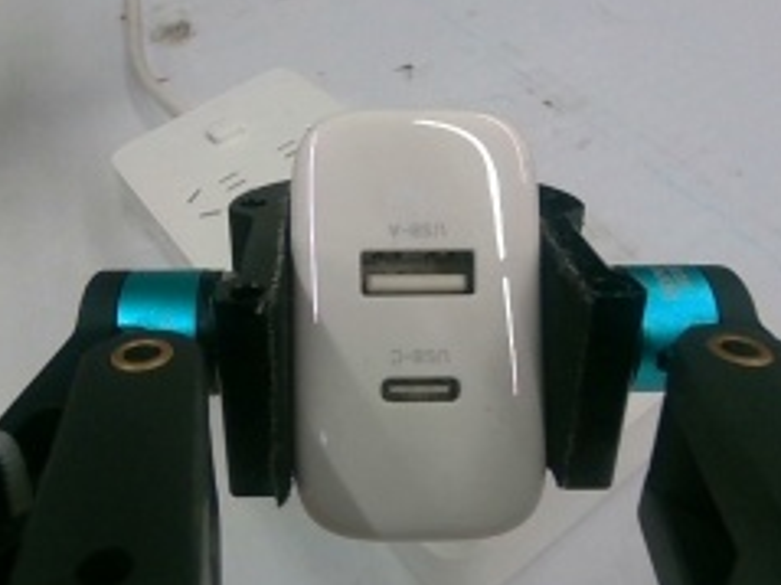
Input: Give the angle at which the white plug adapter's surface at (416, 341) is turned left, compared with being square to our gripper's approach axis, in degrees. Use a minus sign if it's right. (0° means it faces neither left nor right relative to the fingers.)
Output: 2
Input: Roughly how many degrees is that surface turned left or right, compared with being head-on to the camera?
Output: 4 degrees right
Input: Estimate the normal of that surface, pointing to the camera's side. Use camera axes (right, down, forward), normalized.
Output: [0.03, -0.06, -1.00]
